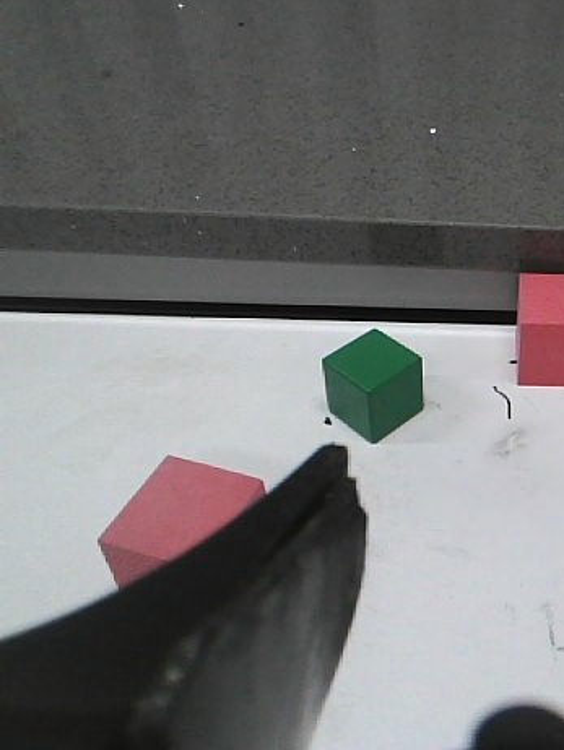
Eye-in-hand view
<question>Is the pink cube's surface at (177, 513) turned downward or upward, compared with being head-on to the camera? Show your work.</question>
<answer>Normal (right, down, forward): (-0.13, -0.72, -0.68)
Result: Up</answer>
